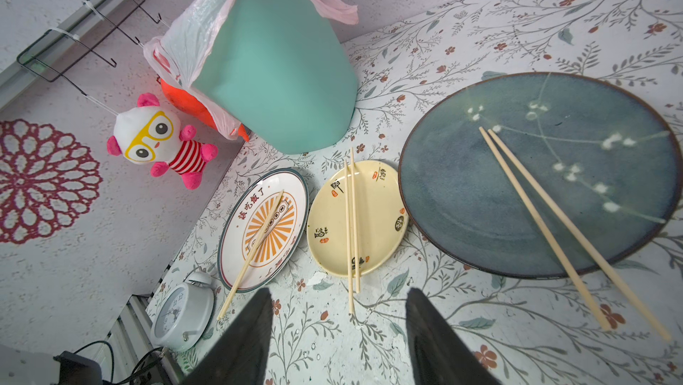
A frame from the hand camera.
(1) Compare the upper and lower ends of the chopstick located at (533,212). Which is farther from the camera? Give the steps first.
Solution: Ends: lower (608,330); upper (479,127)
Axis, upper to lower (right, down, forward): [-0.04, 0.75, -0.66]
Result: upper
